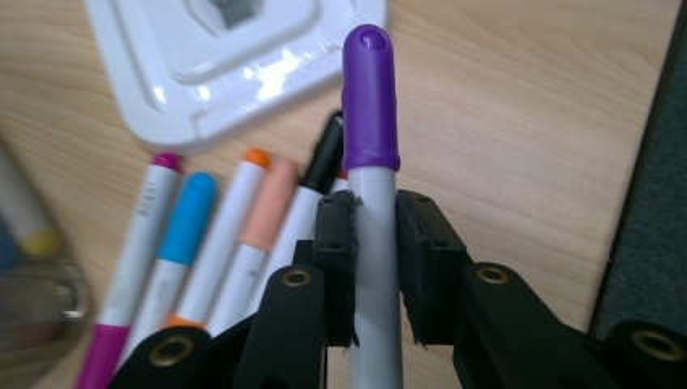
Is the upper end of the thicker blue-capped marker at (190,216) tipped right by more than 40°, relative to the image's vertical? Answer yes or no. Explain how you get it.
Ends: upper (205,173); lower (174,261)
Result: no

